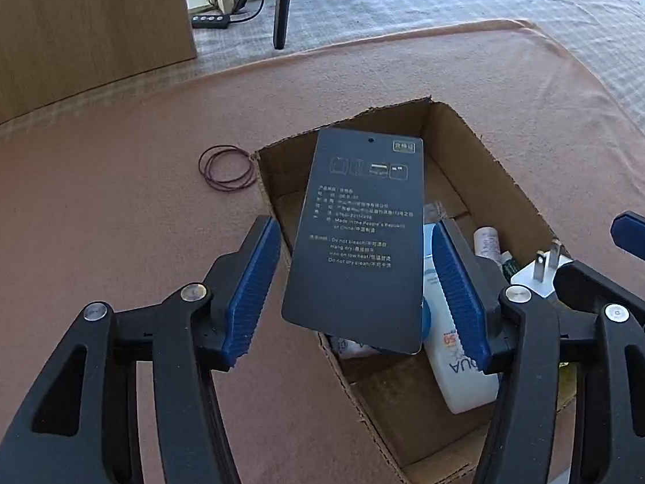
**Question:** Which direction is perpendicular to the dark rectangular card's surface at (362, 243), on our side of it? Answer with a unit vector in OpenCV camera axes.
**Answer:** x=-0.10, y=-0.26, z=-0.96

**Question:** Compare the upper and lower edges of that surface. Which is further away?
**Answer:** Upper

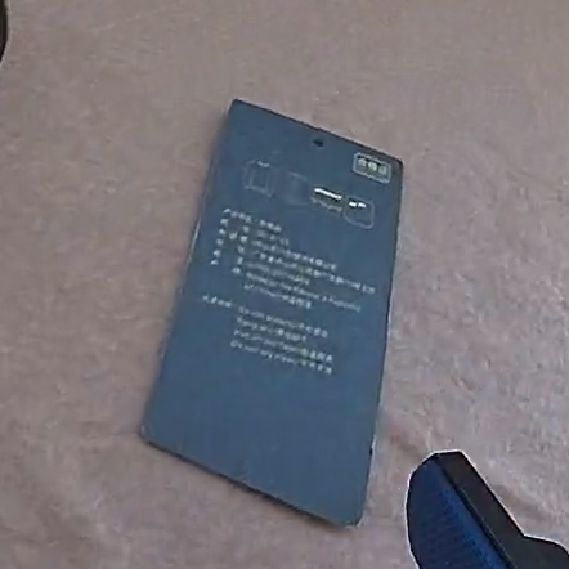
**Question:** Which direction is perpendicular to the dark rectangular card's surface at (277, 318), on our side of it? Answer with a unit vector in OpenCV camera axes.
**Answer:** x=0.30, y=-0.44, z=-0.85

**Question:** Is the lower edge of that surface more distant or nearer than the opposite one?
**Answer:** Nearer

